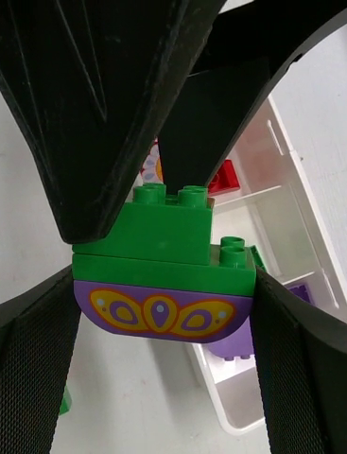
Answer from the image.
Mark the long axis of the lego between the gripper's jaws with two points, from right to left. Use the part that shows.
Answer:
(250, 326) and (71, 301)
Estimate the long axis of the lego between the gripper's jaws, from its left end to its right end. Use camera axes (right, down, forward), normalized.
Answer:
[0.99, 0.12, -0.10]
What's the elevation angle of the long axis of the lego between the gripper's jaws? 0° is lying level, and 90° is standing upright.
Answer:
14 degrees
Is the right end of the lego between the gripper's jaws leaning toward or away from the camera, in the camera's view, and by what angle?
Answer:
6 degrees toward
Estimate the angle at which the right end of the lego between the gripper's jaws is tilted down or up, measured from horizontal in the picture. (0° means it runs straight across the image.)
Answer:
8 degrees down
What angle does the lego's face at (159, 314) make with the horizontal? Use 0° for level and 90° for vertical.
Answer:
34 degrees
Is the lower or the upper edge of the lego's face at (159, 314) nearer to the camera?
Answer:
upper
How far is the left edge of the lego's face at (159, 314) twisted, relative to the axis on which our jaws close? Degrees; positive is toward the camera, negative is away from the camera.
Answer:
-6
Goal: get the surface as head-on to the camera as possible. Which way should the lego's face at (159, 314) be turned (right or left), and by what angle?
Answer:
turn it 11 degrees right
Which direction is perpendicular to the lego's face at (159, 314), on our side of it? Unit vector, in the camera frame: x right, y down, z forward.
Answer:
[-0.13, 0.31, -0.94]
